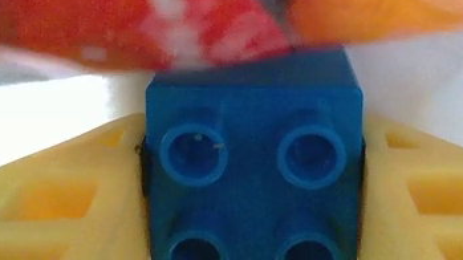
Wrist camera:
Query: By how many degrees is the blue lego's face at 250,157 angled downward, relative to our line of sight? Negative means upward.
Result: 24
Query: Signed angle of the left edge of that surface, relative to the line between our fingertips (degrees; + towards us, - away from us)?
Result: -2
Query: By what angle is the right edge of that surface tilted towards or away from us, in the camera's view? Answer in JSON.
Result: {"direction": "towards", "degrees": 3}
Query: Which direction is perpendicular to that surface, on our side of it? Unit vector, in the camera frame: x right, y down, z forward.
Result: (-0.07, 0.37, -0.93)
